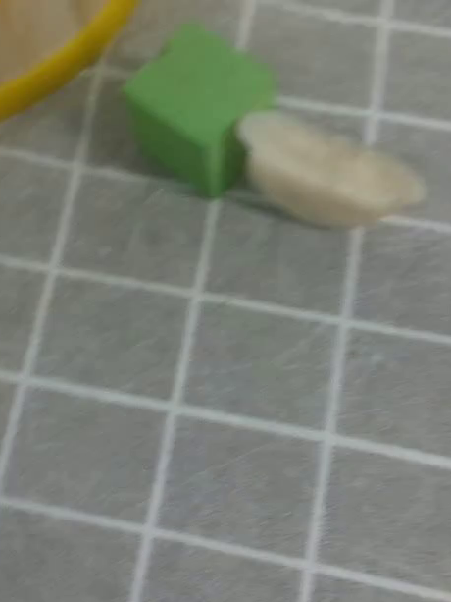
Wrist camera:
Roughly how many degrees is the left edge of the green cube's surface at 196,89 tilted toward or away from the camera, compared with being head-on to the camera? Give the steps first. Normal (right, down, forward): [-0.04, -0.43, -0.90]
Result: away from the camera by 5°
